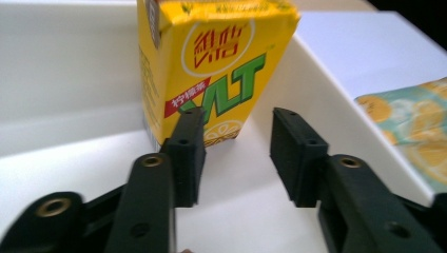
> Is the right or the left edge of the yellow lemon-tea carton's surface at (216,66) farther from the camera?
The right edge.
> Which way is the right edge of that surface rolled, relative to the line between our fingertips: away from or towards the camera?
Away from the camera.
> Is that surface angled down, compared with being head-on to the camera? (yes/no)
Yes.
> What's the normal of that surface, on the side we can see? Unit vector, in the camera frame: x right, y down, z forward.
[0.41, 0.79, -0.46]
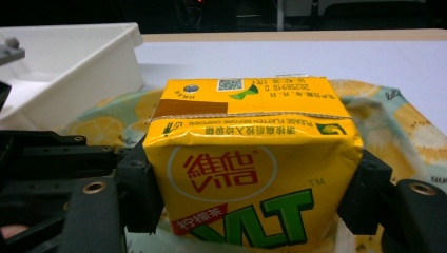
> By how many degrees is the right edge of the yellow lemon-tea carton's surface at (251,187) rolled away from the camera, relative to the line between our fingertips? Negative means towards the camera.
-2
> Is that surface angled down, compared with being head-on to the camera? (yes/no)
Yes.
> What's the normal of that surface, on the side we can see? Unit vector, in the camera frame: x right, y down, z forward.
[-0.04, 0.51, -0.86]
